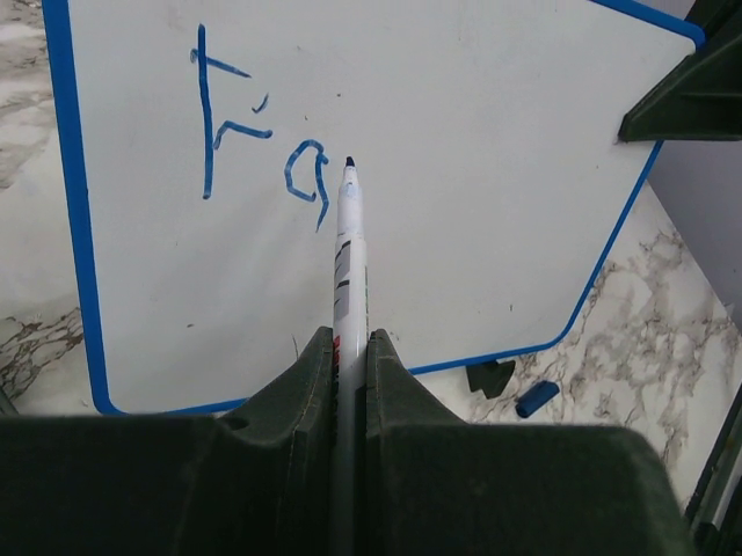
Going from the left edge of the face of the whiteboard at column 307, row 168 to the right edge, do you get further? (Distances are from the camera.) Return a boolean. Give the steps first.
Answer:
Normal (right, down, forward): [0.44, 0.49, -0.75]
Result: True
